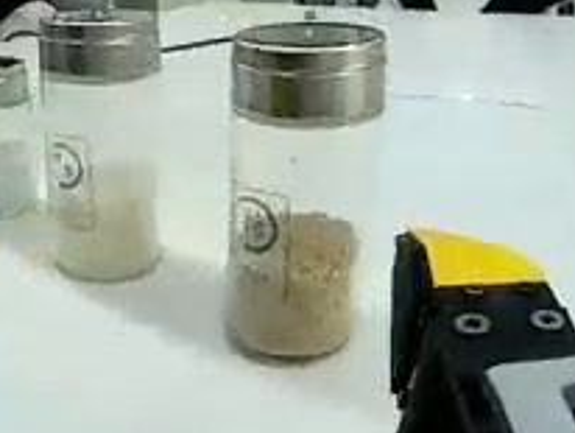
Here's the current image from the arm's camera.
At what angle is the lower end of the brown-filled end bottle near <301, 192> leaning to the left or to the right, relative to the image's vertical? 2° to the left
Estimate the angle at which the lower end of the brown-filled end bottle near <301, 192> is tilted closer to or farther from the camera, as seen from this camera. 26° farther from the camera
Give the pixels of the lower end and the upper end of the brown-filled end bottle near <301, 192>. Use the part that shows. <290, 361> and <300, 20>
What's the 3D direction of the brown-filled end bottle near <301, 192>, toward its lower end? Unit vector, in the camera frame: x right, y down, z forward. [0.00, 0.90, 0.44]
